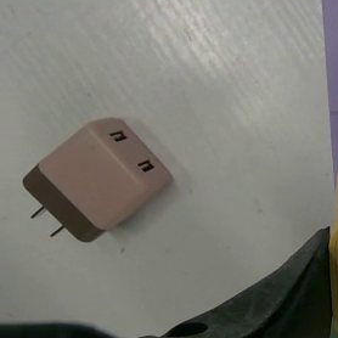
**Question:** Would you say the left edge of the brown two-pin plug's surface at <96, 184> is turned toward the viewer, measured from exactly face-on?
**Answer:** No

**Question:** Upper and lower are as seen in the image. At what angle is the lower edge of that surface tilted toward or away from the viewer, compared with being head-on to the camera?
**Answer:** Away by 16 degrees

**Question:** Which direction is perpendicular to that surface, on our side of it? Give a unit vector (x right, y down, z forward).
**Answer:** (-0.38, 0.21, -0.90)

